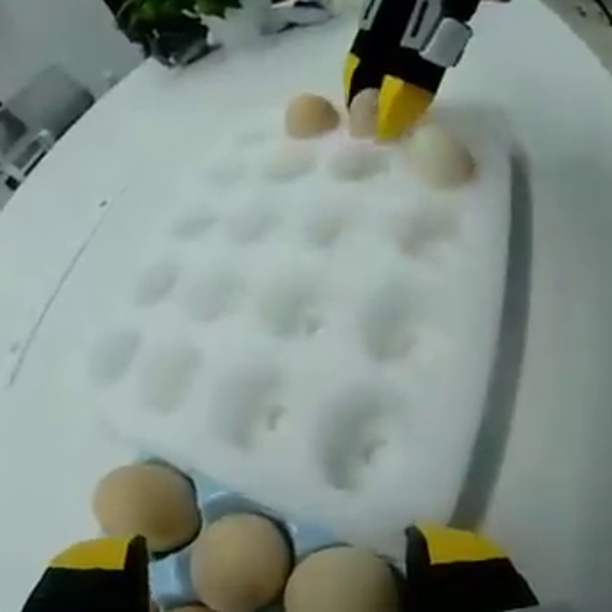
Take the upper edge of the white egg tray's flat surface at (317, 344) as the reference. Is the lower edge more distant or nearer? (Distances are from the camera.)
nearer
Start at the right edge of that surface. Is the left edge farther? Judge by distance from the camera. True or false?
true
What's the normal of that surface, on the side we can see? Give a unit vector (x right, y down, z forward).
x=-0.31, y=-0.55, z=-0.78
